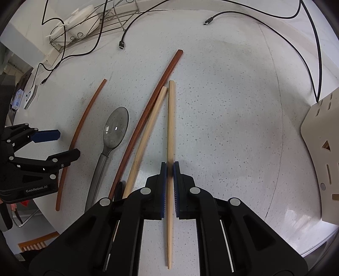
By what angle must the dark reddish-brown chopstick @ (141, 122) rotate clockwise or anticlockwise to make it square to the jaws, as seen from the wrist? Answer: turn it 25° anticlockwise
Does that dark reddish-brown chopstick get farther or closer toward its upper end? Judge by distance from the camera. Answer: farther
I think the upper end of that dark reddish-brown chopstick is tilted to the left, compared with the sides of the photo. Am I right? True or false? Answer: false
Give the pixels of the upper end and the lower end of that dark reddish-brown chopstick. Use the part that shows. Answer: (181, 49) and (110, 198)
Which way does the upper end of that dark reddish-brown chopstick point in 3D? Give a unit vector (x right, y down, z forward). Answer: x=0.40, y=-0.91, z=0.10
